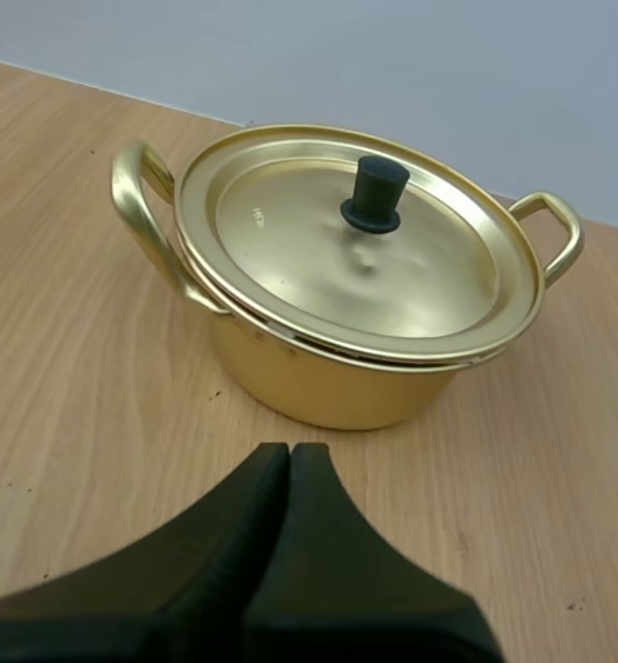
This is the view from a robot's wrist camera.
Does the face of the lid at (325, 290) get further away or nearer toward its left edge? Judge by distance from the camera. Nearer.
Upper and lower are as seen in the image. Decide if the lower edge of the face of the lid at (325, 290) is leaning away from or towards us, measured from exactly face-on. Towards us.
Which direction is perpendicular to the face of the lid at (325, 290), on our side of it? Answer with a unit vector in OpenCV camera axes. [0.22, -0.67, -0.71]
